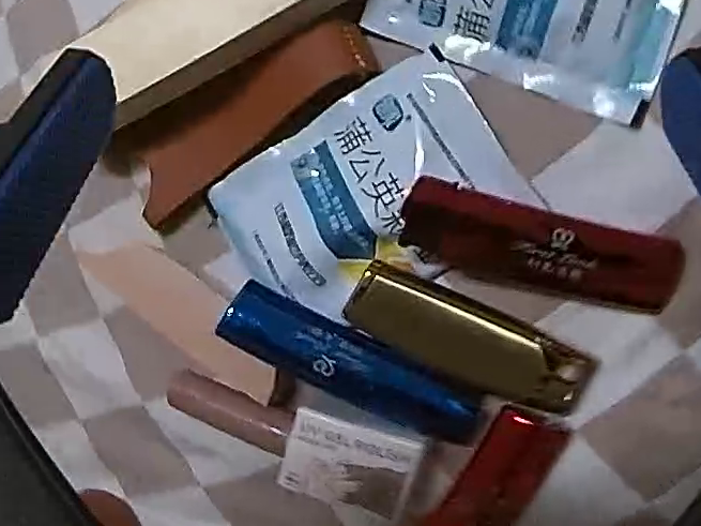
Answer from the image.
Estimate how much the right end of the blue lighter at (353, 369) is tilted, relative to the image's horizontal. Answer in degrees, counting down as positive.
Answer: 27
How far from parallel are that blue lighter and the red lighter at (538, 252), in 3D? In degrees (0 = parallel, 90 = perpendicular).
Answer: 7 degrees
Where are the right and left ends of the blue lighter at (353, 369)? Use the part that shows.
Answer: (479, 426) and (232, 299)
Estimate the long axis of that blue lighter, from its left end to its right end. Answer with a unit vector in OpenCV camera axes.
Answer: x=0.86, y=0.49, z=-0.12
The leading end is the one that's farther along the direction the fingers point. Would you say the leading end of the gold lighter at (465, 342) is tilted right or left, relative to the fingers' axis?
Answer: Left
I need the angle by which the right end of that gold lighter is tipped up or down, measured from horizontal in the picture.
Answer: Down by 26 degrees
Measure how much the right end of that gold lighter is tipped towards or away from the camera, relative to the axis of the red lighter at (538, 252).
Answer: 0 degrees
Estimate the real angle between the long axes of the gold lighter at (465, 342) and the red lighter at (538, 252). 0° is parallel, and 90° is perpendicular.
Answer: 9 degrees
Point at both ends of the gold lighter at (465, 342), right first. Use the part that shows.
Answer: (582, 393) and (352, 283)
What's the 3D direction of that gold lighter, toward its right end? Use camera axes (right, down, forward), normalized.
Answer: x=0.84, y=0.53, z=-0.13
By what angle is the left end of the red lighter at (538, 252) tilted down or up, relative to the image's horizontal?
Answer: Up by 16 degrees
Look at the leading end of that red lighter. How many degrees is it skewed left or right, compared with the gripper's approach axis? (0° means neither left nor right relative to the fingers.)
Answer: Left by 70 degrees
